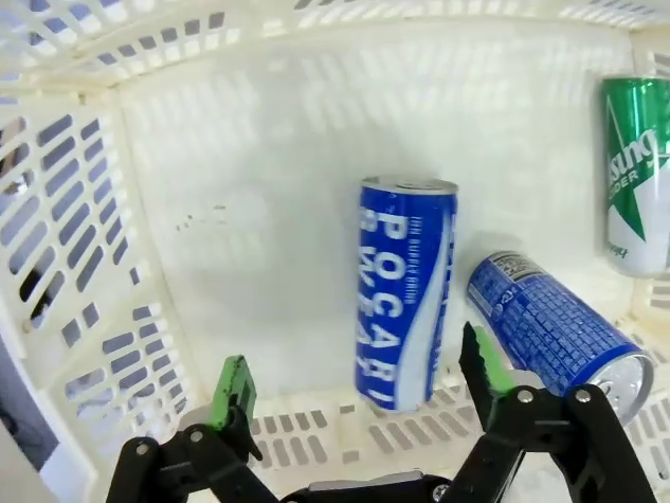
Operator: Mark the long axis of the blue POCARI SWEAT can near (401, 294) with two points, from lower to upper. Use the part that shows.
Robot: (389, 410) and (409, 177)
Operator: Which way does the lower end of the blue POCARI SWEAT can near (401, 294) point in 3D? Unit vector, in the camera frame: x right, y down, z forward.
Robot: [-0.02, 0.96, 0.29]
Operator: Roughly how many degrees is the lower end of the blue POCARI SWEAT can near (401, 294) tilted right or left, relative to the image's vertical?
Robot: 5 deg left
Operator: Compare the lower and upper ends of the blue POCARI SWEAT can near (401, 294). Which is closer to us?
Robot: upper
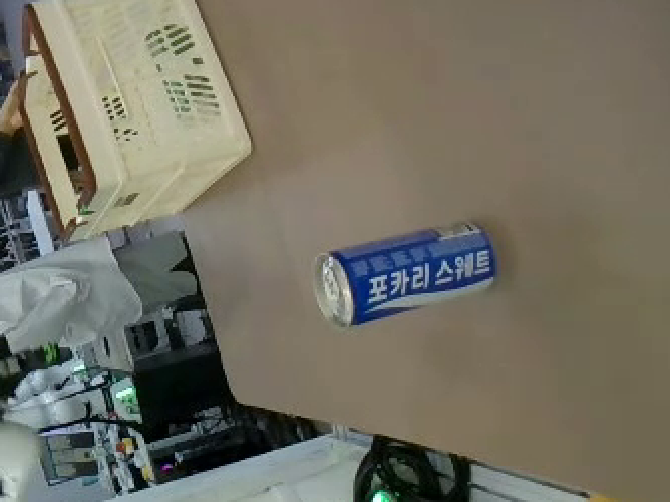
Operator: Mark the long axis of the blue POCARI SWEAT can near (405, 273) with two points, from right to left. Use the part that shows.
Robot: (493, 249) and (317, 298)
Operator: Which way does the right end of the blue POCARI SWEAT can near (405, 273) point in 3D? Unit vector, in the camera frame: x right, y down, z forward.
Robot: [0.85, -0.24, 0.46]
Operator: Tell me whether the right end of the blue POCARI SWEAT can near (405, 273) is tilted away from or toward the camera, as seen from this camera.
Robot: away
